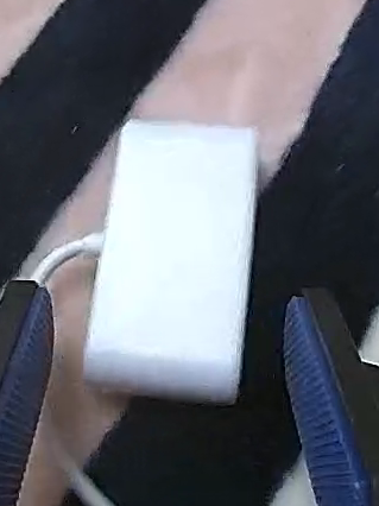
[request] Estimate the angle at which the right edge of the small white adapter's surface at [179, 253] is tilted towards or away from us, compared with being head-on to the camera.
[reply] towards us by 3°
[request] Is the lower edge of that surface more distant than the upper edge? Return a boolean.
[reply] false
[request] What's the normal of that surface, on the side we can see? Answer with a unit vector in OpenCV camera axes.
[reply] [-0.03, -0.32, -0.95]
